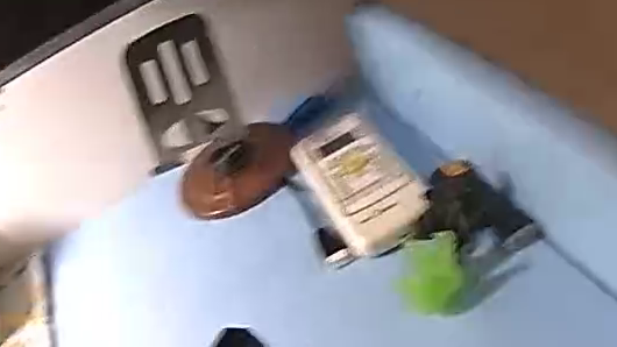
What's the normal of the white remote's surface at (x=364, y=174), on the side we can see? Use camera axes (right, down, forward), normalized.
x=-0.39, y=-0.74, z=-0.54
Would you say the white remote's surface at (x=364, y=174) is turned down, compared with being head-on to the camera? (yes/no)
no
